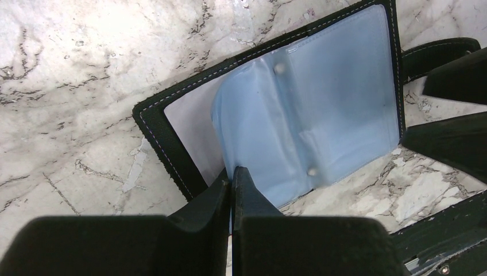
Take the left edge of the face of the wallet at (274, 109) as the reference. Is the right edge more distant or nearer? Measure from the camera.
More distant
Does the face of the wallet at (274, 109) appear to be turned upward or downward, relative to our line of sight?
Downward
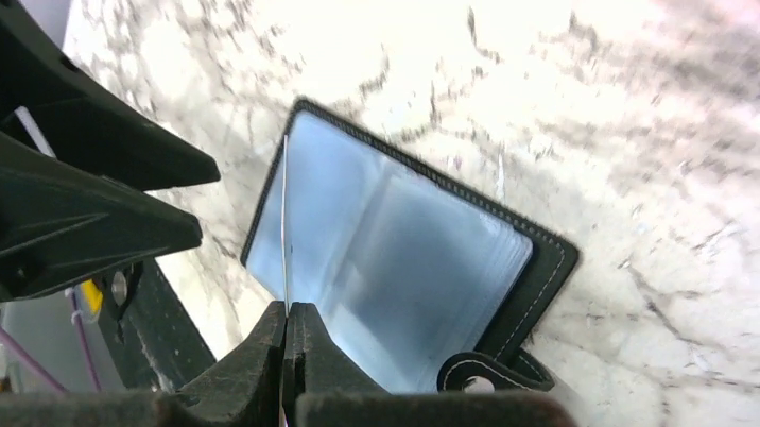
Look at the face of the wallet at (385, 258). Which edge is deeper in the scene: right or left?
The left edge
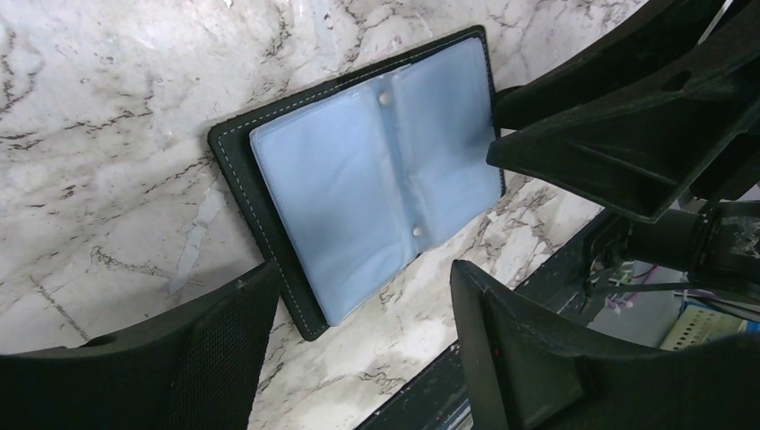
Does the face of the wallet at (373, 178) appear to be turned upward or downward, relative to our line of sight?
Downward
